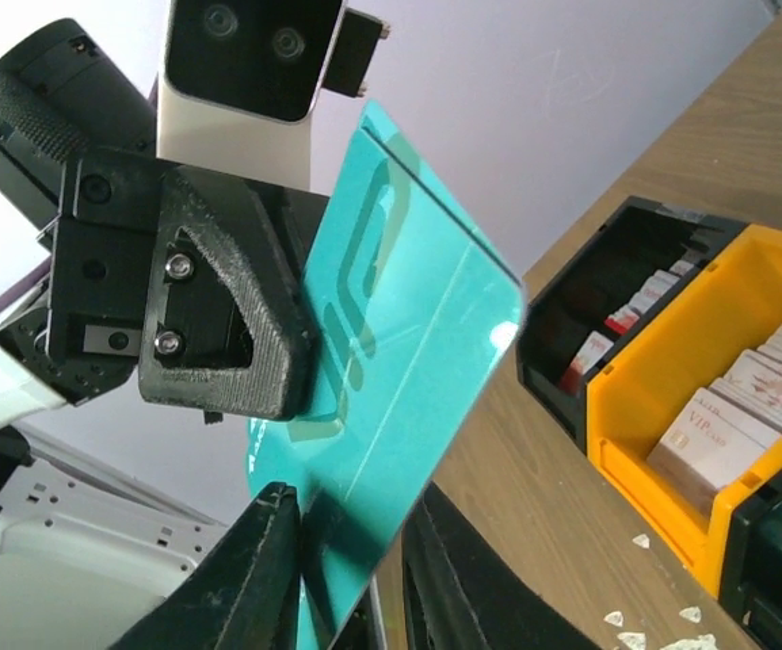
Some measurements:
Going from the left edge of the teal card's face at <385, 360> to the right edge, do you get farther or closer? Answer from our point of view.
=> Closer
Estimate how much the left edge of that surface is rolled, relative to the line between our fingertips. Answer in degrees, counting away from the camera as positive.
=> 62
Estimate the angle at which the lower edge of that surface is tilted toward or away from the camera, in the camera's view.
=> Toward by 3°
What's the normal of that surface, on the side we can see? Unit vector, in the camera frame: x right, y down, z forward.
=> (-0.84, -0.06, -0.53)
